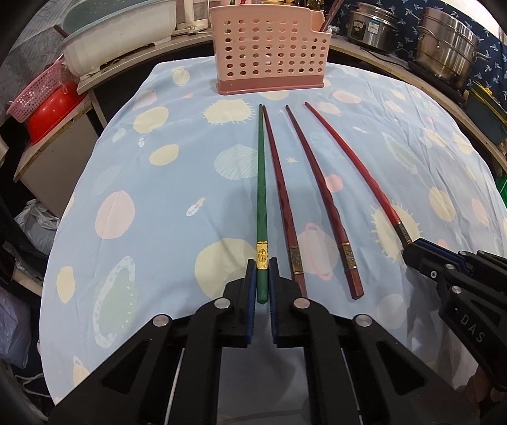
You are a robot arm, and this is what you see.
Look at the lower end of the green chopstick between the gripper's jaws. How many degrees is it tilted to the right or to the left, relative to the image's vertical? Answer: right by 1°
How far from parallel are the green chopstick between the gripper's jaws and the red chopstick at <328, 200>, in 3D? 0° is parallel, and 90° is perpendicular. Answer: 7°
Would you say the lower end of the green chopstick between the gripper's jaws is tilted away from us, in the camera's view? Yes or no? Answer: no
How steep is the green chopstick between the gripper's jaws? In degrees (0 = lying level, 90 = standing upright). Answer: 2°
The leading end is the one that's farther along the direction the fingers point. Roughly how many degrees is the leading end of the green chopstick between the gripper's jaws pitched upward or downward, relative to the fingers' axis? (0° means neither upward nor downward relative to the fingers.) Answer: up by 40°
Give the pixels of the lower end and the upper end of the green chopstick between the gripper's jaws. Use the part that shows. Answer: <262, 303> and <260, 104>
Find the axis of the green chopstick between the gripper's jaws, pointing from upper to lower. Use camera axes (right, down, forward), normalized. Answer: [-0.01, 0.82, -0.57]
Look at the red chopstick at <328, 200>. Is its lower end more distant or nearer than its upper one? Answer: nearer
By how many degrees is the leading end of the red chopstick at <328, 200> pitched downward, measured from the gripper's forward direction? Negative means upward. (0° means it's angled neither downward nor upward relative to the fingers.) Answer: -42
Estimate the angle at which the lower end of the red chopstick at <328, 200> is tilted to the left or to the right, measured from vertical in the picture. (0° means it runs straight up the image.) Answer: right by 21°
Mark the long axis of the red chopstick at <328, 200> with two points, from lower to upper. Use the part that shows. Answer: <359, 298> and <286, 105>
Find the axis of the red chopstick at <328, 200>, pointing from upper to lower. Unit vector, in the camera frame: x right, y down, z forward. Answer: [0.11, 0.83, -0.54]
